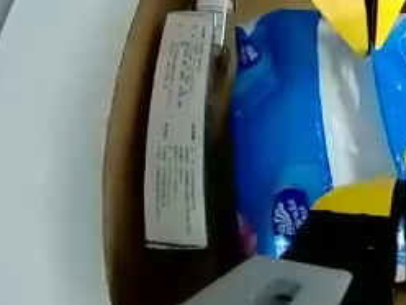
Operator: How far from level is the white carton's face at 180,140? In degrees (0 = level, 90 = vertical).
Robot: 3°
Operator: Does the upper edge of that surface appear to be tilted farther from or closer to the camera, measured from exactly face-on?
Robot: farther
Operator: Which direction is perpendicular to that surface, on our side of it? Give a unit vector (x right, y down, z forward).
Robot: [-0.08, -0.28, -0.96]
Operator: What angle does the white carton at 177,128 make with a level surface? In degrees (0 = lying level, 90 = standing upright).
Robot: 0°
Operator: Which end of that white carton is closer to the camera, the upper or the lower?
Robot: lower
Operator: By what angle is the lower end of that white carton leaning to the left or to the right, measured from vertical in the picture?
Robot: left by 4°
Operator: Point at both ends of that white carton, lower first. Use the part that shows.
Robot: 177,248 and 195,9
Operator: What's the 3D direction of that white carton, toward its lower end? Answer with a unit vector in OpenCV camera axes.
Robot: [-0.06, 0.96, -0.27]
